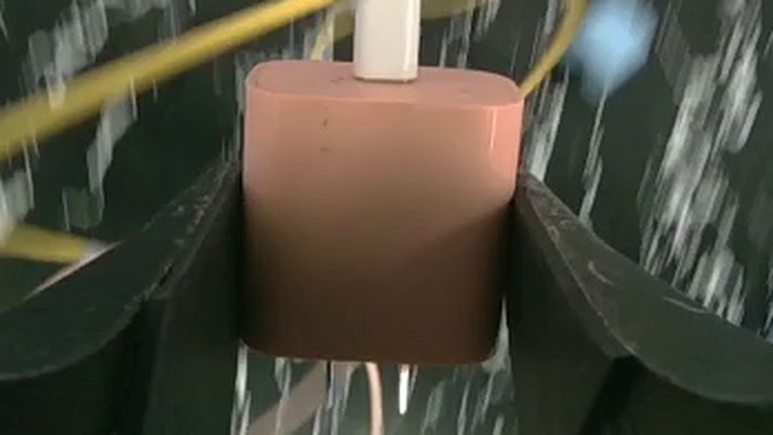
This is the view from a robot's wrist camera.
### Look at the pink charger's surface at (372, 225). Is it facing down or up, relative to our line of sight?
Down.

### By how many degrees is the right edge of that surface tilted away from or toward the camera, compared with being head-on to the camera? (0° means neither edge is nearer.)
2° toward.

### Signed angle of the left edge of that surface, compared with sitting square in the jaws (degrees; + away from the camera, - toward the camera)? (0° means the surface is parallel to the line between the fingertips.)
1

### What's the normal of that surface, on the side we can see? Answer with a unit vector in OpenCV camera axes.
(-0.02, 0.29, -0.96)

